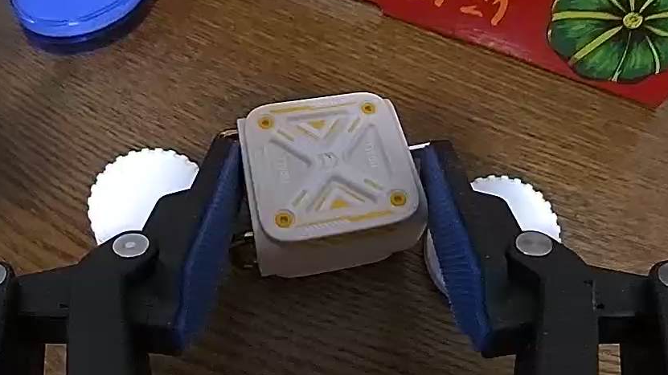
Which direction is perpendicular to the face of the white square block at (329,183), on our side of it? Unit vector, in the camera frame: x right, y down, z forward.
x=0.07, y=-0.46, z=-0.89
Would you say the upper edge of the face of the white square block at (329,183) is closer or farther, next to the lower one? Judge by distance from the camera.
farther
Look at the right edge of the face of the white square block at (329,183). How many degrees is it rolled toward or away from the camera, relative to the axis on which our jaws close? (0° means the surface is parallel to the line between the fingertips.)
away from the camera by 4°
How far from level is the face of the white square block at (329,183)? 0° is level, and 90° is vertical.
1°
